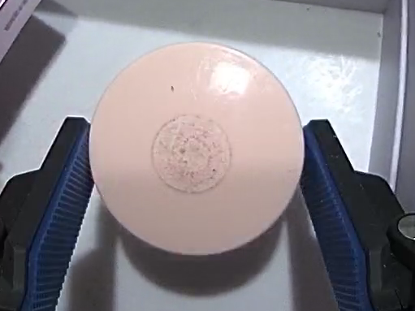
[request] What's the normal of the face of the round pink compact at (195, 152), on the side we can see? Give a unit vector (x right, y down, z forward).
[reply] [-0.12, 0.02, -0.99]
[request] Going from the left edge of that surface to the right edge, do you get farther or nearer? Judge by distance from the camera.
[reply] Nearer
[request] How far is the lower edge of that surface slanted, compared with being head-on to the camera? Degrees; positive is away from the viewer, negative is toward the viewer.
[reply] 1
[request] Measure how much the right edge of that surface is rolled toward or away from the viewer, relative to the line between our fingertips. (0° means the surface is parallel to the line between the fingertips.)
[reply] Toward by 8°
